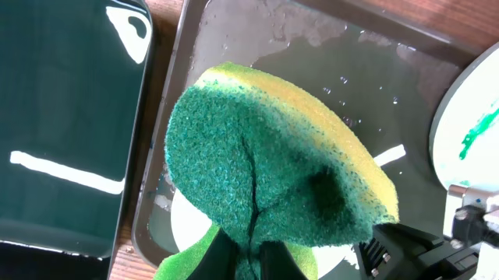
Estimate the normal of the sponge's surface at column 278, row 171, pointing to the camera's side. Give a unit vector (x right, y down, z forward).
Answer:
[-0.12, 0.09, -0.99]
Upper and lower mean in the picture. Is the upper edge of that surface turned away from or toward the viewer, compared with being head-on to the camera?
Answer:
toward
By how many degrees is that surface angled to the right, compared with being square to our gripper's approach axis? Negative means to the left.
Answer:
-7
